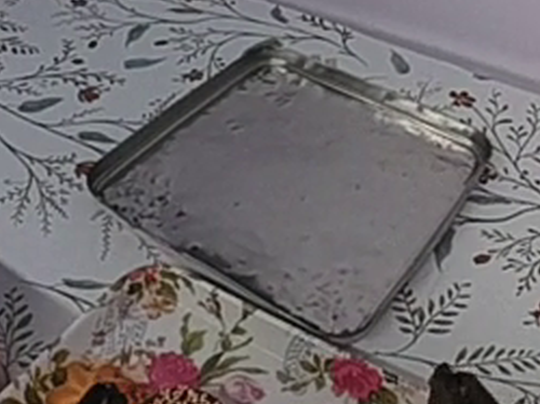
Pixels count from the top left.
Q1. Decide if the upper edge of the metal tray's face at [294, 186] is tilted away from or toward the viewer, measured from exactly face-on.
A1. Away

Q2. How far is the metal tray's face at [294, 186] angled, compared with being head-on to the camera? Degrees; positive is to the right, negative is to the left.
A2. 3

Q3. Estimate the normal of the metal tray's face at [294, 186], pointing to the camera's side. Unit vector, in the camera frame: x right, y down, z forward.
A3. (0.02, -0.70, -0.72)

